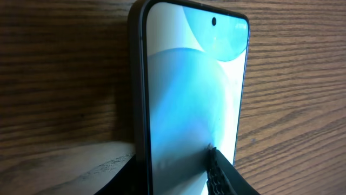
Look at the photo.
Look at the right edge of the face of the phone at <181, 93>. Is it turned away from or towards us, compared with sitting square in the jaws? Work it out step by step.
Normal (right, down, forward): (0.50, 0.20, -0.84)
Line between the fingertips: (1.00, 0.01, 0.00)
Result: away
